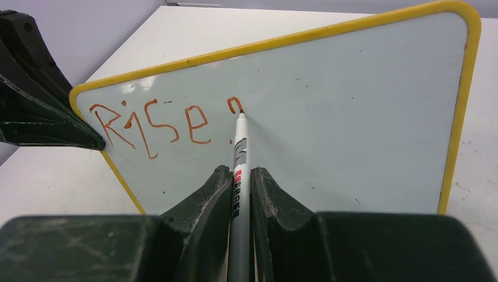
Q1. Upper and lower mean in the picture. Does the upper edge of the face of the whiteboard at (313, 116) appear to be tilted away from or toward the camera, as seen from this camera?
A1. toward the camera

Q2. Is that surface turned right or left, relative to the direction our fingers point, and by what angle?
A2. 13° left

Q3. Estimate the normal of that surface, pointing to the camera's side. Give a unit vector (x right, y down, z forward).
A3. (-0.20, 0.53, -0.82)

